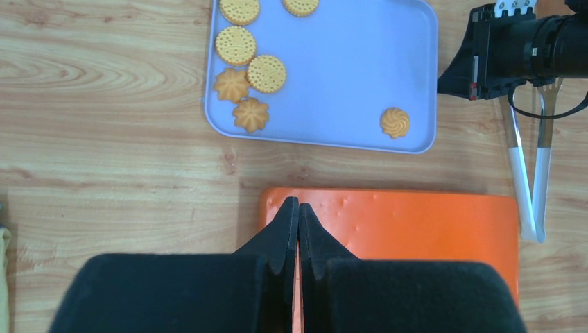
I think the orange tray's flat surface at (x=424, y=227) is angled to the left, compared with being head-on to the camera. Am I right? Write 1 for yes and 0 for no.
0

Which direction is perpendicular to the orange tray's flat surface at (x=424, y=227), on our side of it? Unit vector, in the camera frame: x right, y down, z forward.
[0.21, -0.05, -0.98]

